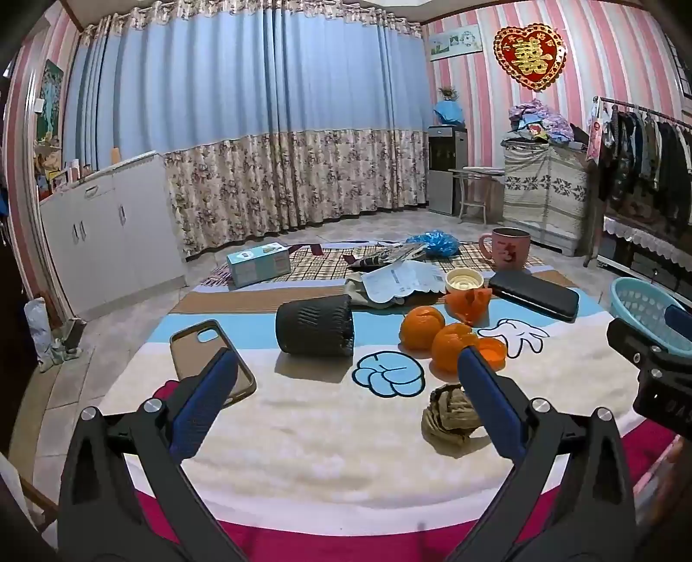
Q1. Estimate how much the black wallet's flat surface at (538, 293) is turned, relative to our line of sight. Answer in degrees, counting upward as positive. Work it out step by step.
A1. Normal (right, down, forward): x=-0.11, y=-0.88, z=-0.47
Result: 61

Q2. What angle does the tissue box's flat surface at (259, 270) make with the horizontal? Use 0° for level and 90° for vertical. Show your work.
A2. Normal (right, down, forward): x=0.51, y=0.28, z=-0.81
Up: x=-0.06, y=-0.90, z=-0.44
Result: 86°

